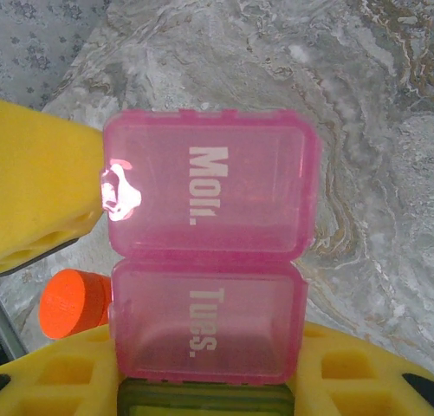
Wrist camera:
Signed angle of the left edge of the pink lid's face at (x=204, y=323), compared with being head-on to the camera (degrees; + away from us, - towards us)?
0

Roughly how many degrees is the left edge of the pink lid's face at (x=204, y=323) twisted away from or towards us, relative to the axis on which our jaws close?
Away by 1 degree.

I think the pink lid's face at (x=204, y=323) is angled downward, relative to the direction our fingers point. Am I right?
No.

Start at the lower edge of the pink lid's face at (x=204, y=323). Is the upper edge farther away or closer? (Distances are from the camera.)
Closer.

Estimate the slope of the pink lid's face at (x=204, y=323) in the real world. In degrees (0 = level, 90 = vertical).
44 degrees.

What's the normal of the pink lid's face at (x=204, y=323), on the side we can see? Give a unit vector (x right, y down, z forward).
(0.03, 0.19, -0.98)

